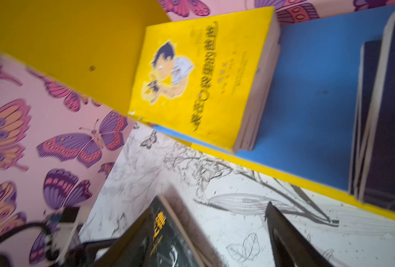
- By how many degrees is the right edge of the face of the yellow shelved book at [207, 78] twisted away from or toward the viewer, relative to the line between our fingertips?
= 32° toward
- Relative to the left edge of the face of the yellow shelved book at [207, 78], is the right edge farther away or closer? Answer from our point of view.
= closer
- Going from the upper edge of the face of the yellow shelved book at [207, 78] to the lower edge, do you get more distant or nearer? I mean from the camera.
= nearer
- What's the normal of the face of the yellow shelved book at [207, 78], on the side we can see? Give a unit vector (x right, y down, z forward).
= x=-0.59, y=-0.12, z=-0.80
